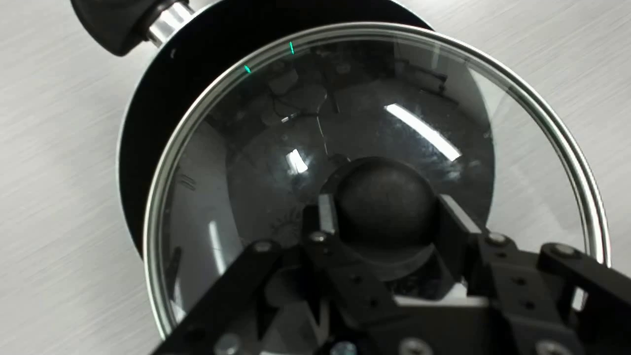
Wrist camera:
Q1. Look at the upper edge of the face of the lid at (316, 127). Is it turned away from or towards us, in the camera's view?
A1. away

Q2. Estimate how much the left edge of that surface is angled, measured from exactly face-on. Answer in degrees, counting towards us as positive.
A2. 2

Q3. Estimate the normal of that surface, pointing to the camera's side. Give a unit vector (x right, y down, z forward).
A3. [0.02, -0.10, -0.99]

